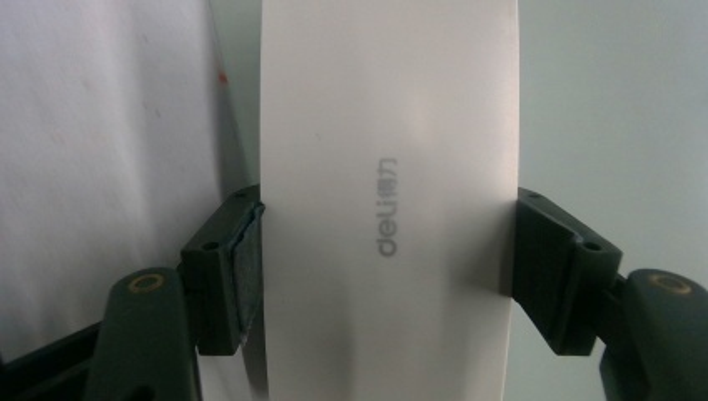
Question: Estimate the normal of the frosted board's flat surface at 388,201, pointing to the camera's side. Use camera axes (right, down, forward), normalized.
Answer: x=-0.01, y=0.04, z=-1.00

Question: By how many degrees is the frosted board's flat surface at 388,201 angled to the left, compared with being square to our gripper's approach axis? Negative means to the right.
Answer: 1

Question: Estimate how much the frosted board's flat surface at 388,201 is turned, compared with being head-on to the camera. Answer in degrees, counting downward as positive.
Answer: 3

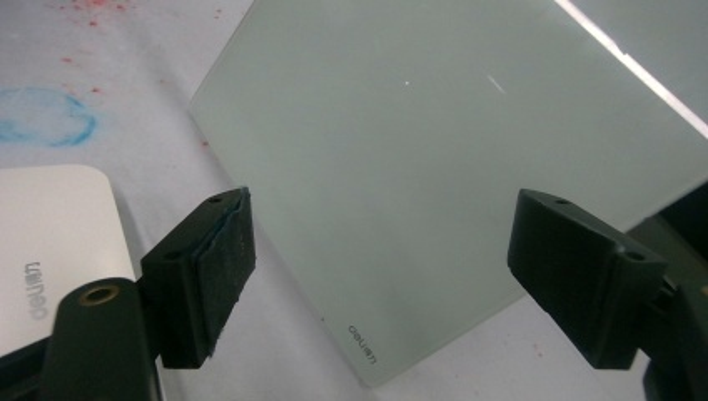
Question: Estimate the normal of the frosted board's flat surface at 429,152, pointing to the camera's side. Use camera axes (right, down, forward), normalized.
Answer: x=-0.50, y=0.07, z=-0.87

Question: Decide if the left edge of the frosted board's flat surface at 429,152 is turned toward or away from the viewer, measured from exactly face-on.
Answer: away

